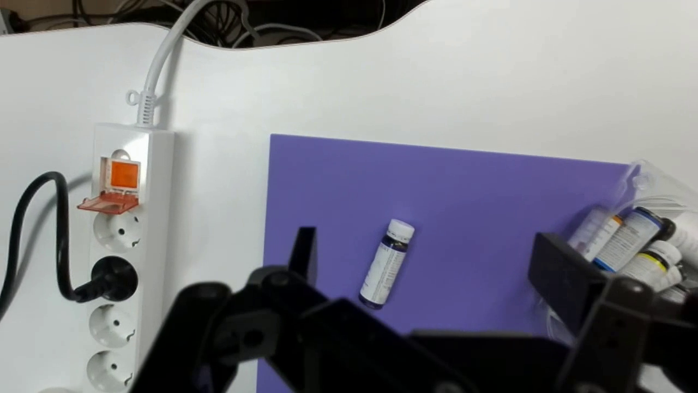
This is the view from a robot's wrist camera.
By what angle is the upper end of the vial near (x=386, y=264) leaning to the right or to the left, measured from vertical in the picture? Right by 22 degrees
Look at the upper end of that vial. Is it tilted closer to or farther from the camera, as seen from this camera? Closer
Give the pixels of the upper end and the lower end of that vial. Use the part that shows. (x=403, y=221) and (x=368, y=307)
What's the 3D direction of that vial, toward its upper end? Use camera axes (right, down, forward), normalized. [0.36, -0.93, -0.12]
